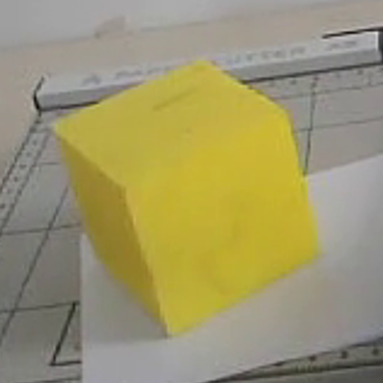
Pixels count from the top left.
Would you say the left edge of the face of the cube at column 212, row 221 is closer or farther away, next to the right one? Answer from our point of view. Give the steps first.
Normal (right, down, forward): (0.44, 0.37, -0.82)
Result: closer
